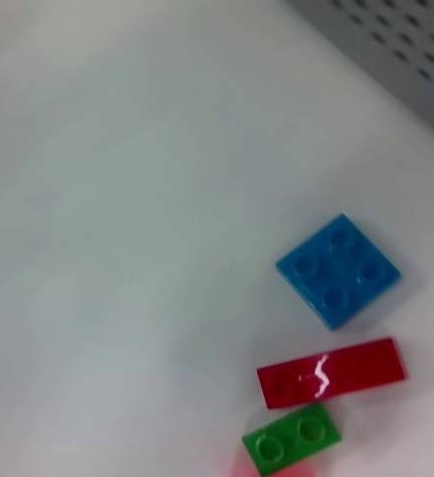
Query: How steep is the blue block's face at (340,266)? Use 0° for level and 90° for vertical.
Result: 1 deg
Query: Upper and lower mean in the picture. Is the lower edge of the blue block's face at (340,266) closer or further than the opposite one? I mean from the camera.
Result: closer
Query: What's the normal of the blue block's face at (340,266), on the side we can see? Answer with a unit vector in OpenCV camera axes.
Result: x=-0.12, y=-0.25, z=-0.96
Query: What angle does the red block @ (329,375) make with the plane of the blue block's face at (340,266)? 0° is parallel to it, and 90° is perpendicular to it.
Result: 3 deg
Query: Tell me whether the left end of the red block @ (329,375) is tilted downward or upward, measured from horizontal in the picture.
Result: down
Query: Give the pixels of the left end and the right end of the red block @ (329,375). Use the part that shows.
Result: (262,391) and (400,358)
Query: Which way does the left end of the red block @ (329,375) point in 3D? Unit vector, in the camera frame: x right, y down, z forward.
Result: x=-0.95, y=0.30, z=0.09
